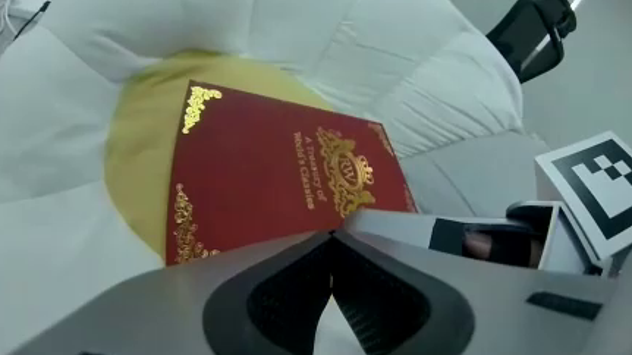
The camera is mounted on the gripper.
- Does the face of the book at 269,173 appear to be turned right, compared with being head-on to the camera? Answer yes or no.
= yes
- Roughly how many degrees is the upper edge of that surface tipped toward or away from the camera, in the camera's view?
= away by 22 degrees
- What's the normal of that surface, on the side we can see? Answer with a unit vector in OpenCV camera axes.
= (0.50, -0.35, -0.79)
